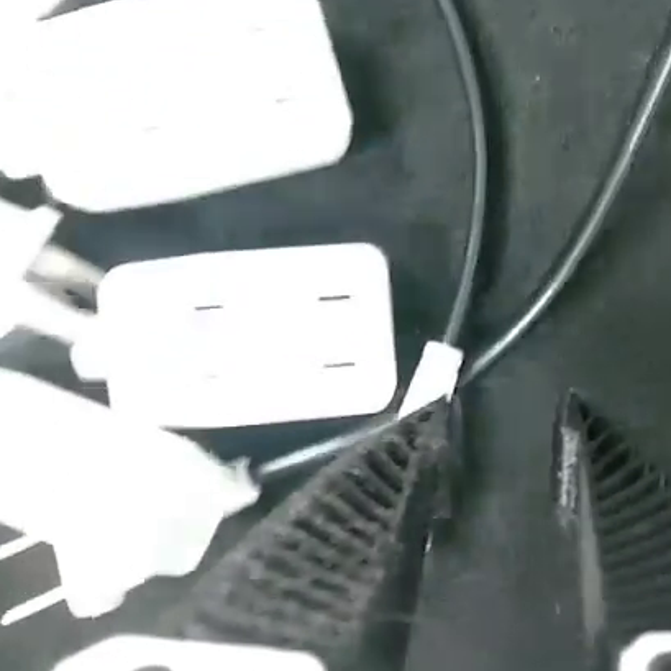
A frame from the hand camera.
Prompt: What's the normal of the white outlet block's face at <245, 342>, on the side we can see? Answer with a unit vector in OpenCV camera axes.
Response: [-0.24, 0.12, -0.96]

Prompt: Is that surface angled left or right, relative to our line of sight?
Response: Left.

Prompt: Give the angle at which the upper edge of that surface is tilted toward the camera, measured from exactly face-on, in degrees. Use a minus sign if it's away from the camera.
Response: 8

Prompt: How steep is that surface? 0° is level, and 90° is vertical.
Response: 3°.

